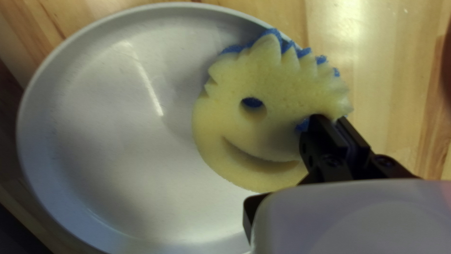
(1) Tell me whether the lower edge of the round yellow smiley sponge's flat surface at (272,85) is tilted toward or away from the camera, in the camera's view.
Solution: Away from the camera.
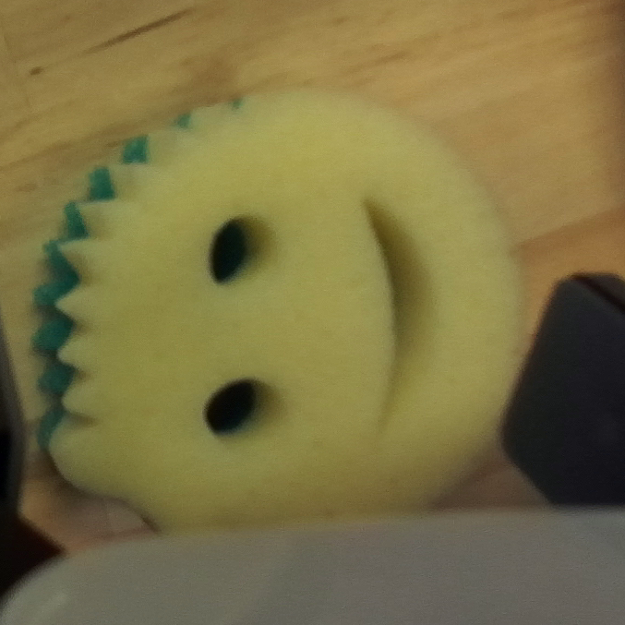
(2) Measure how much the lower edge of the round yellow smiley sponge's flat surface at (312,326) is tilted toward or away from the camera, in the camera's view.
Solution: 4° away from the camera.
